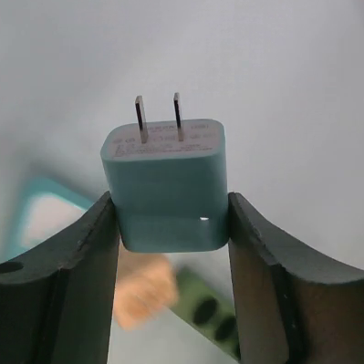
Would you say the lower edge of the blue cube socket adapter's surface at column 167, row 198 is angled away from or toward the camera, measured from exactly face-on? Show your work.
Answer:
Normal (right, down, forward): [-0.03, 0.50, -0.86]
Result: away from the camera
